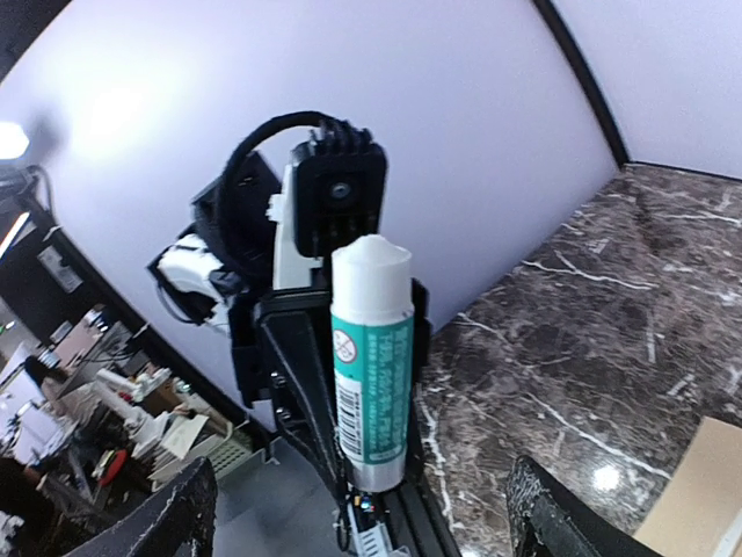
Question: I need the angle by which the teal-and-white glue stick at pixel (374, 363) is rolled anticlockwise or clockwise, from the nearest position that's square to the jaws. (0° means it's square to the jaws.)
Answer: Anticlockwise by 2 degrees.

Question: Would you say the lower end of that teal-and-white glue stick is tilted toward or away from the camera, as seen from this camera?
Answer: Away.

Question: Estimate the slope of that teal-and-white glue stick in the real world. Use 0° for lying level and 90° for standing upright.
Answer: 54 degrees.

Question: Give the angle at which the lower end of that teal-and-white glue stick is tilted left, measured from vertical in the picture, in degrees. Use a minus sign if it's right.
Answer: -1

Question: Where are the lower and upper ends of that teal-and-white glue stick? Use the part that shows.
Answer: (377, 492) and (370, 235)

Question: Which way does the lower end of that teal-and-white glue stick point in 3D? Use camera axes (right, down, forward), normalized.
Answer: (0.03, 0.96, 0.29)

